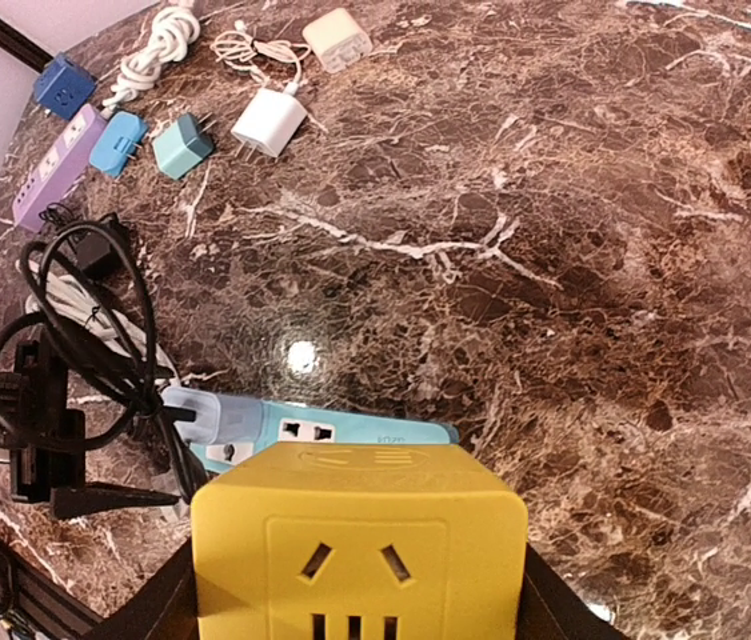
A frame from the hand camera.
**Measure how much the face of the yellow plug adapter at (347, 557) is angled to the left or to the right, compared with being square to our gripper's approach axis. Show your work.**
Normal (right, down, forward): x=0.00, y=-0.14, z=-0.99
Fingers: x=-0.03, y=-0.43, z=0.90
Result: left by 2°

